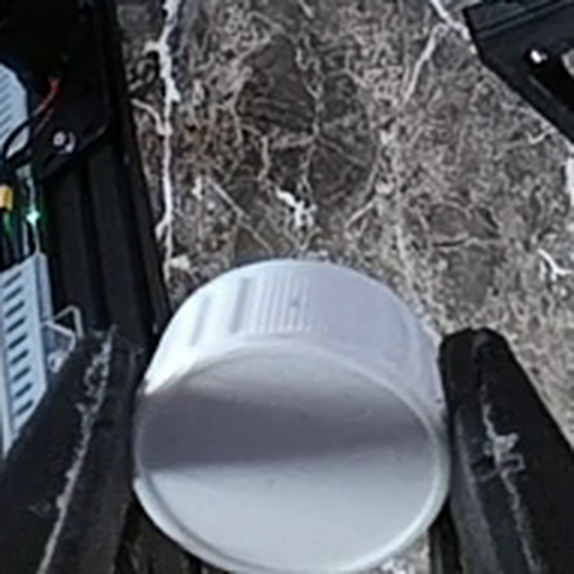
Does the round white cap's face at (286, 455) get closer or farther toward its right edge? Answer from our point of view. closer
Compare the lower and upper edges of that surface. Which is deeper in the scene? the lower edge
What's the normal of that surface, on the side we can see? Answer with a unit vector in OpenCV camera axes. (-0.13, 0.59, -0.80)
